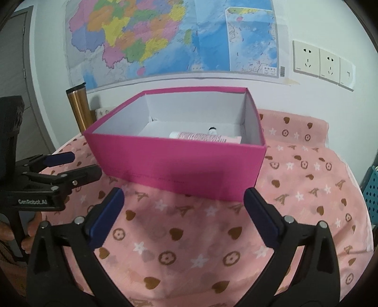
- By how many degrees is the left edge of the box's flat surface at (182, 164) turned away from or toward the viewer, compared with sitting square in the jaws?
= 18 degrees away.
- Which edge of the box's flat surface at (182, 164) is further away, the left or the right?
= Left.
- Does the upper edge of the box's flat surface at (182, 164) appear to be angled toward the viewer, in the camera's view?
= Yes.
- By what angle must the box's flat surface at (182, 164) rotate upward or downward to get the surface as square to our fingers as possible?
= Turn it 24 degrees up.
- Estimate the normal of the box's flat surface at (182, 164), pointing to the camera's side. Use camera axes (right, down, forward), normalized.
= [-0.27, 0.63, -0.73]
